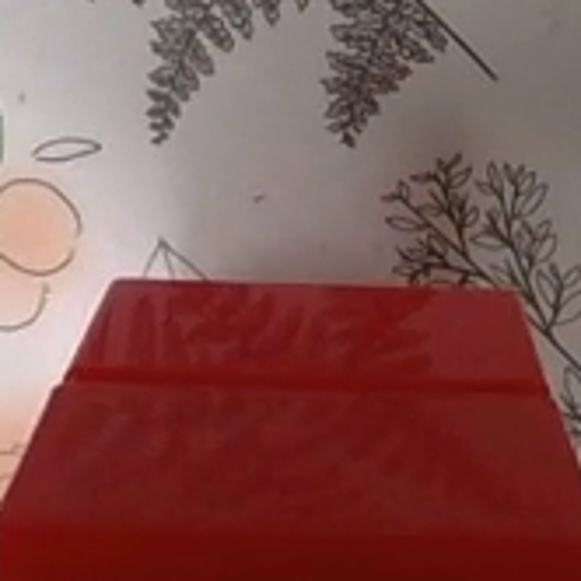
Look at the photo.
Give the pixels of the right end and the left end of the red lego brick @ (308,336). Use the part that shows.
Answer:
(545,349) and (74,324)
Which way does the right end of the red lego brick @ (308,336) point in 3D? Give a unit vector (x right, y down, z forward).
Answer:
[1.00, 0.05, -0.09]
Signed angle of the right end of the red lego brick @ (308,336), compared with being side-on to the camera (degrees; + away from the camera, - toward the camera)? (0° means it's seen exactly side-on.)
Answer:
-4
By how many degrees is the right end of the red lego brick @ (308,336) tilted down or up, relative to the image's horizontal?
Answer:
3° down.
